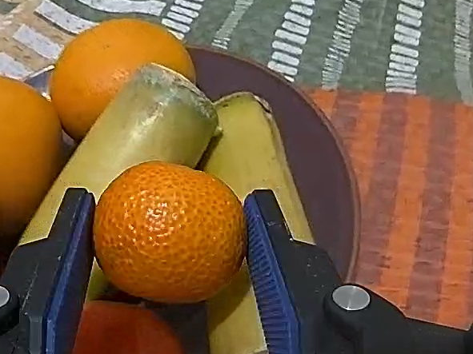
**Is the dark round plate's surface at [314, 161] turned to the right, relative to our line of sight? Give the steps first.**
Normal (right, down, forward): (-0.34, -0.49, -0.80)
Result: no

